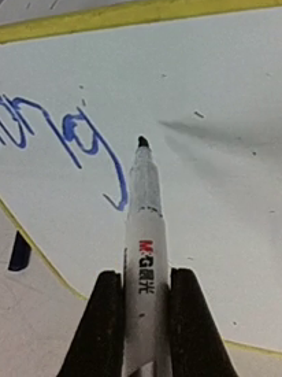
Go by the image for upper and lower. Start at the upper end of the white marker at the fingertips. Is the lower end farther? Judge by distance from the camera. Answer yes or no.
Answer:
No.
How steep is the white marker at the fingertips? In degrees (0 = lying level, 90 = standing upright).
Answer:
20 deg.
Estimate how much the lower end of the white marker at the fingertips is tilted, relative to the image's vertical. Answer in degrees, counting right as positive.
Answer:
1
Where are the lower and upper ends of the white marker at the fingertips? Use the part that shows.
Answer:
x=147, y=376 and x=144, y=137
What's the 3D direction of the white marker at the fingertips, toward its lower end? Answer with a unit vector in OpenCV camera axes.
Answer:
x=0.00, y=0.61, z=-0.79
